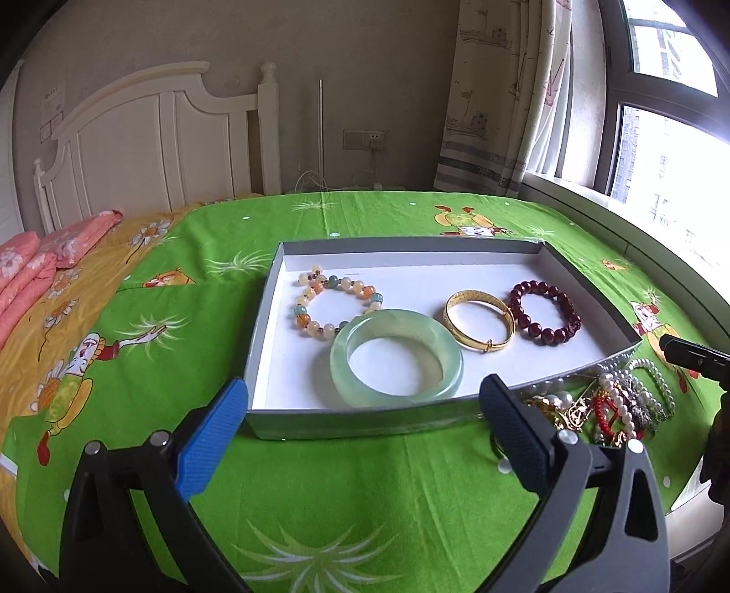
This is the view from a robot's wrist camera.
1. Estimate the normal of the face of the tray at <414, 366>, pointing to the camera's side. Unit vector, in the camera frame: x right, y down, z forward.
[0.03, -0.80, -0.60]
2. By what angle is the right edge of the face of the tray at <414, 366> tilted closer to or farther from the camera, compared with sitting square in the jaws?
1° farther
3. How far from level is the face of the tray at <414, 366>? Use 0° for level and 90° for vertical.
0°
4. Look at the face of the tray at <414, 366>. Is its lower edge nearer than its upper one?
yep
